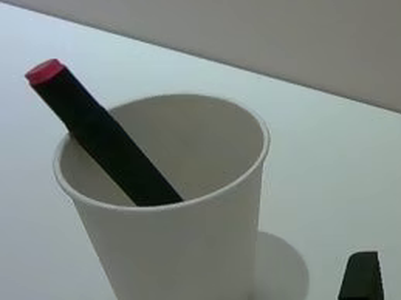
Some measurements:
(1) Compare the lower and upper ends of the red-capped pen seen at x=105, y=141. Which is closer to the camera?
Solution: Upper.
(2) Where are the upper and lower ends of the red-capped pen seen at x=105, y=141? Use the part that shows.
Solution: x=39, y=65 and x=167, y=212
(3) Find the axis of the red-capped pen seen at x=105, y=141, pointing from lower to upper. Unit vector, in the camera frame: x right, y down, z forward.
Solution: x=-0.55, y=-0.77, z=-0.33
